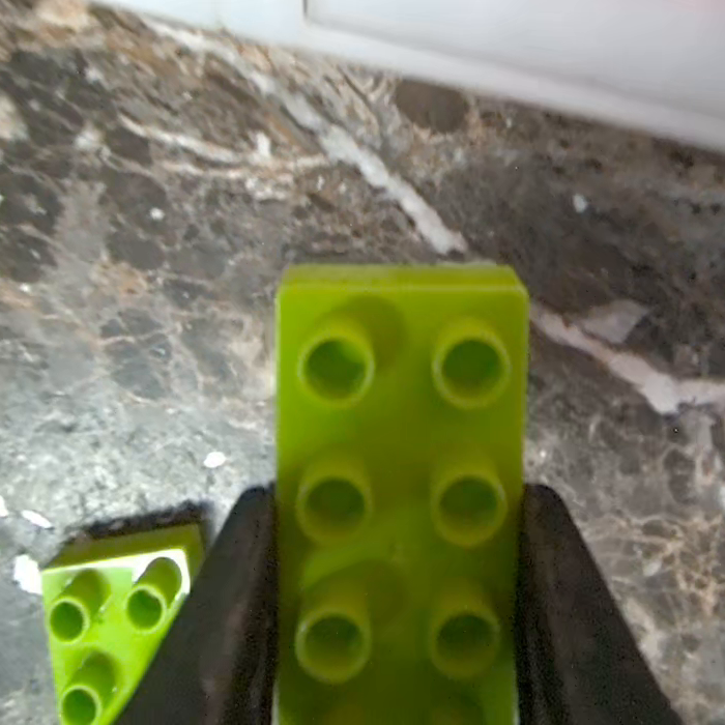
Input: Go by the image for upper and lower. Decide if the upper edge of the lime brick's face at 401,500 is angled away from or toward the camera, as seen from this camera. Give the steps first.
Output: Normal (right, down, forward): x=-0.01, y=0.26, z=-0.97
Result: Toward
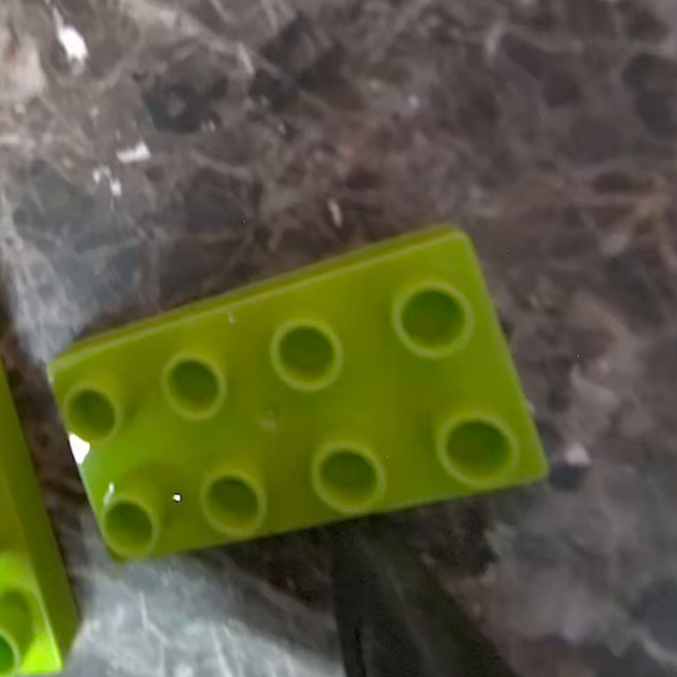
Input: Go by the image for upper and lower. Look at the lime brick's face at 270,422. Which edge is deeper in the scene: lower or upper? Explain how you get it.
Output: Normal (right, down, forward): x=0.02, y=0.28, z=-0.96
Result: Lower
